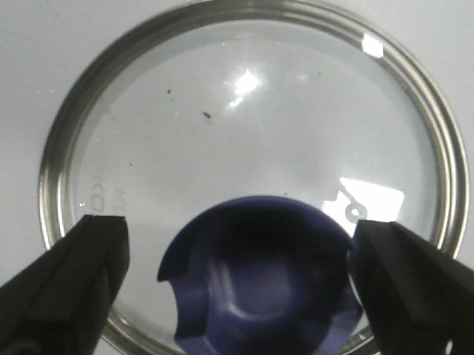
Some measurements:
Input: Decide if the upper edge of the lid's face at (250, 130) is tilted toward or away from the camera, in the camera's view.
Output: toward the camera
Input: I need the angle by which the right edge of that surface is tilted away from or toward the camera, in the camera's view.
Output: 2 degrees away from the camera
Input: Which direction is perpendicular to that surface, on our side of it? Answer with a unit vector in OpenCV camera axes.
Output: (0.00, 0.32, -0.95)
